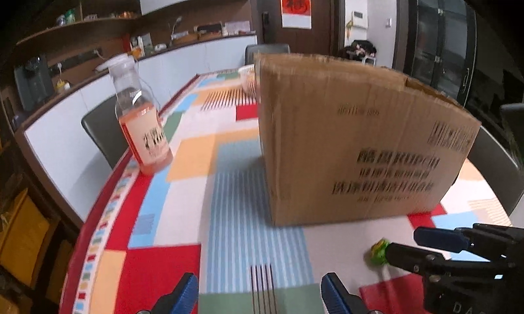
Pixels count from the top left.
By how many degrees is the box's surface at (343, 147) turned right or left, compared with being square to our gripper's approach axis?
4 degrees right
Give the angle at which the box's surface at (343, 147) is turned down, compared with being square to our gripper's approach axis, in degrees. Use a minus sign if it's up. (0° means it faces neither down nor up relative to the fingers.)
38
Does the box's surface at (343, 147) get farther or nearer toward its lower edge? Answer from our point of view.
farther
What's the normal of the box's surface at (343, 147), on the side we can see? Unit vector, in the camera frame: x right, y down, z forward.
(0.07, 0.56, -0.83)
